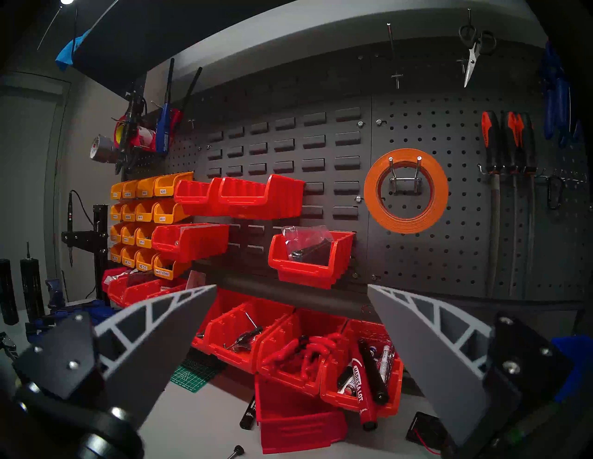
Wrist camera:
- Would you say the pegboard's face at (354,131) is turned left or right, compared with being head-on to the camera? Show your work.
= Normal (right, down, forward): x=-0.43, y=0.03, z=-0.90
Result: Left.
